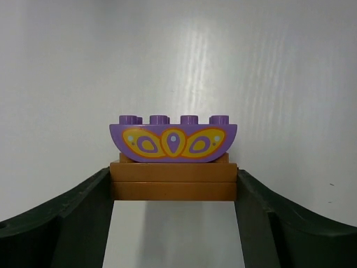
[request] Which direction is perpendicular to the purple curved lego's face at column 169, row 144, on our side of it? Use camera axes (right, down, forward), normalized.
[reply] (-0.03, 0.08, -1.00)
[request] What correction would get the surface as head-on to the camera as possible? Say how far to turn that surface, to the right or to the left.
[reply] Turn it 4° to the right.
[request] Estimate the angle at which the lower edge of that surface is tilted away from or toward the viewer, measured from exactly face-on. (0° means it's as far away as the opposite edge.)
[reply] 7° away from the viewer.
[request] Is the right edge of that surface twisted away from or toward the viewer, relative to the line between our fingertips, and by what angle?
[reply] 0°.
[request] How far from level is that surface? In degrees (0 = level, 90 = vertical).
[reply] 10°.
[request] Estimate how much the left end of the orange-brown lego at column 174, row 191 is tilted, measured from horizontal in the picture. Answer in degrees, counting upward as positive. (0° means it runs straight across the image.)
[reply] 0
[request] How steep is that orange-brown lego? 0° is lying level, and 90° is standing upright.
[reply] 7°.
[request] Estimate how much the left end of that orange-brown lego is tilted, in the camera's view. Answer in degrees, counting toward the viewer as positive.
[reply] -2
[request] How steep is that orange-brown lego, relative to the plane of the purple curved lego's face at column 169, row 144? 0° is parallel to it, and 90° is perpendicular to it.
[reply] 0°.
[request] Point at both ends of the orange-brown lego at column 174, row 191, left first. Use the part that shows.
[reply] column 111, row 192 and column 236, row 191
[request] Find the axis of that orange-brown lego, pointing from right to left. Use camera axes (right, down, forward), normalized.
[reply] (-1.00, 0.01, 0.02)
